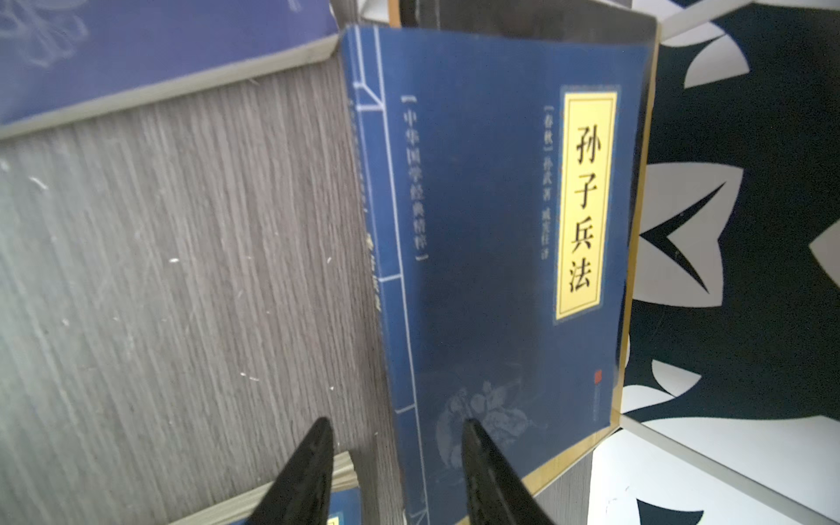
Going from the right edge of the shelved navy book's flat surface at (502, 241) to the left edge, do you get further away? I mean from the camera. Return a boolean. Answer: False
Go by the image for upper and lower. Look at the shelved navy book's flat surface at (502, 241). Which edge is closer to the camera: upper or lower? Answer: The upper edge
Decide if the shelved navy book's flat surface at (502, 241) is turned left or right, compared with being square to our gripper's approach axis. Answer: Right
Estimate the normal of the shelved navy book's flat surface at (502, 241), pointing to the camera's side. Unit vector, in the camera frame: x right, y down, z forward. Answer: [0.47, 0.18, -0.86]
